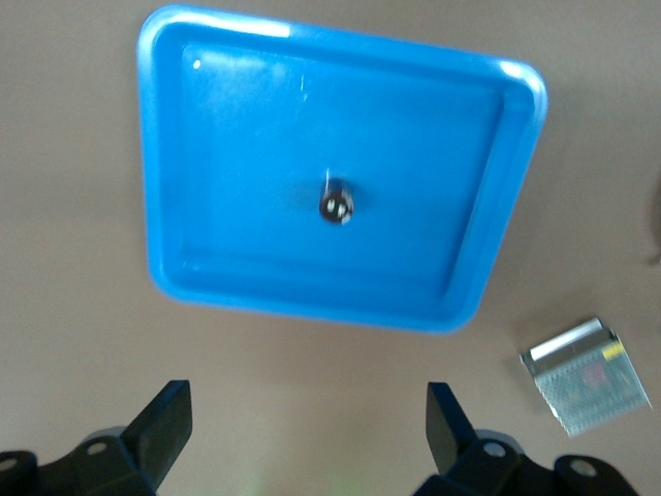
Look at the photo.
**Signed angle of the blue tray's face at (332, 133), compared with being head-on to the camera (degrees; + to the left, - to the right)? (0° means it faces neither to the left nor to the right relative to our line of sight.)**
-1

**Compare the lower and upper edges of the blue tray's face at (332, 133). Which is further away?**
The lower edge.

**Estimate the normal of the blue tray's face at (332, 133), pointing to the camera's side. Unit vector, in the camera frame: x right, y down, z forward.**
x=0.01, y=0.41, z=-0.91

